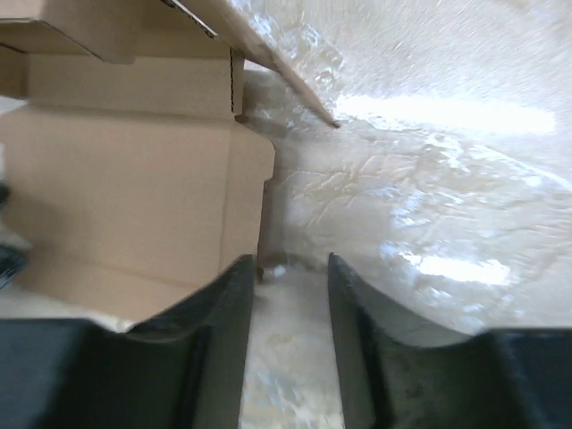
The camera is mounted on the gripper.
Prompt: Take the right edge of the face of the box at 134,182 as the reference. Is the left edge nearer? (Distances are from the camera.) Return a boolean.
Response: False

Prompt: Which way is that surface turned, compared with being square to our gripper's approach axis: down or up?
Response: Up.

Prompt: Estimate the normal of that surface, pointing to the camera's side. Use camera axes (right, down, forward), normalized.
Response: x=-0.24, y=0.16, z=-0.96

